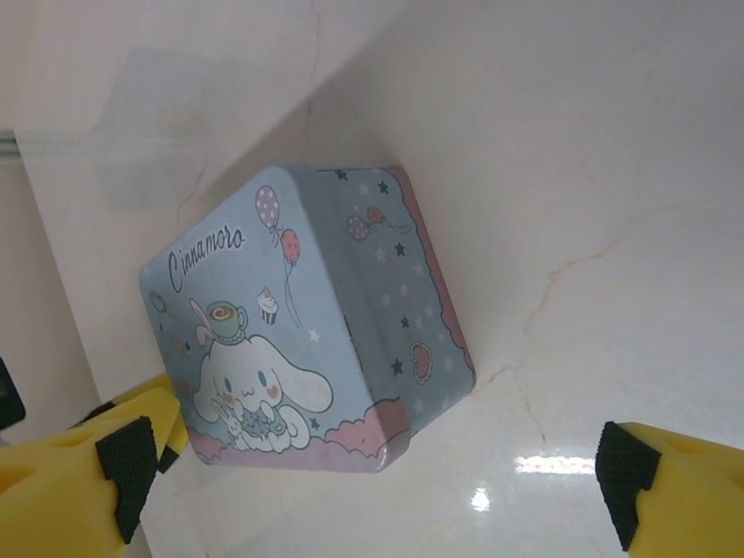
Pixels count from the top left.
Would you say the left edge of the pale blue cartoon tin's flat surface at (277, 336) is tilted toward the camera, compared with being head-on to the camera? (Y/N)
N
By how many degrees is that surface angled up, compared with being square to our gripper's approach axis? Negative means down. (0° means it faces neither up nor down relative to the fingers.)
12
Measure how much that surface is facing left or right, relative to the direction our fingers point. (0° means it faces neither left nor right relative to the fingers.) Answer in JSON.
{"direction": "left", "degrees": 40}
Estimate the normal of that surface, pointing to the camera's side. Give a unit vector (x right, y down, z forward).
x=-0.63, y=0.20, z=-0.75
